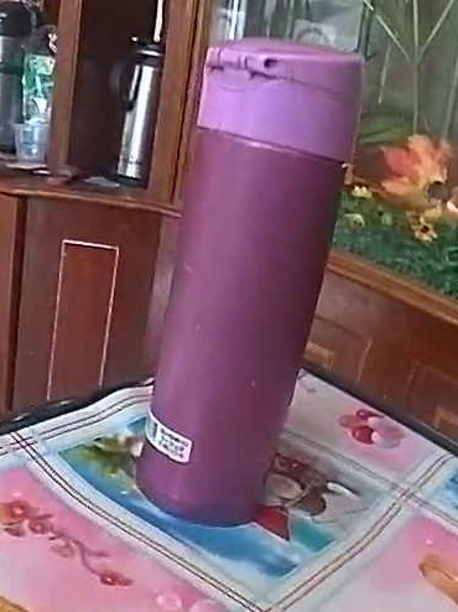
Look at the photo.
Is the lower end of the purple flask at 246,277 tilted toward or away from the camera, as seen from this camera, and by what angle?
away by 12°
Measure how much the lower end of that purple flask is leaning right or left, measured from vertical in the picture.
left by 12°
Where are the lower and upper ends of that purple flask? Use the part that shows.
189,520 and 289,37
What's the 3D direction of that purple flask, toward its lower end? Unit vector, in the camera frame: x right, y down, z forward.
[-0.22, 0.95, 0.23]
